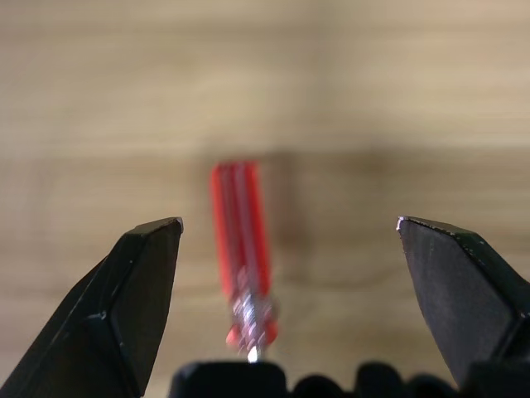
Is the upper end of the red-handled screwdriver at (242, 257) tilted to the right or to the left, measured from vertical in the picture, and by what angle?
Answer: To the left by 8°
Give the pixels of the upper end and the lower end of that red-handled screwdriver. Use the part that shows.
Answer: (230, 161) and (256, 361)
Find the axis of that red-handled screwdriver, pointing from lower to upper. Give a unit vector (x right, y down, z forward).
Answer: [-0.15, -0.96, 0.24]
